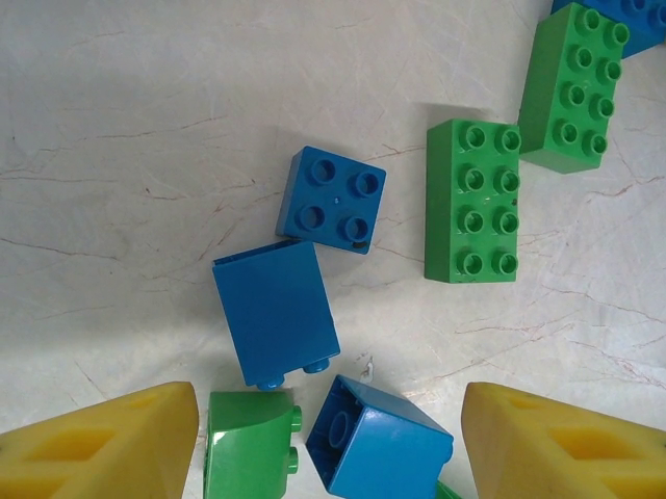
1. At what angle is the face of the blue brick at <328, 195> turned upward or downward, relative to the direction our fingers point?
25 degrees up
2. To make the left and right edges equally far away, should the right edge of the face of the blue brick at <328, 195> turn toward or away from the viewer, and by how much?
turn it 14 degrees toward the viewer
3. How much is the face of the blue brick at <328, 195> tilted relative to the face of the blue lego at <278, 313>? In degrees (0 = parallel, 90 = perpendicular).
1 degree
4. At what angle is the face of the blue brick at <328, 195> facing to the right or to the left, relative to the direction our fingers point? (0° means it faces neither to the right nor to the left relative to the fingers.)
15 degrees right
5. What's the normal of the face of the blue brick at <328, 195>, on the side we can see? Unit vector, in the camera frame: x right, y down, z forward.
(0.25, 0.02, -0.97)
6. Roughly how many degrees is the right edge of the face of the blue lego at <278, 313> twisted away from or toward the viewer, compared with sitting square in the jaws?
15 degrees away
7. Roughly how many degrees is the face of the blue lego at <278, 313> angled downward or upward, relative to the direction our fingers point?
24 degrees up
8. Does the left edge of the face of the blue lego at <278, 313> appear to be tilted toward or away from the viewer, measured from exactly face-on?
toward
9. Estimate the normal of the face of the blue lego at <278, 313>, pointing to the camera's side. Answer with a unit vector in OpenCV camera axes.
(0.27, 0.02, -0.96)
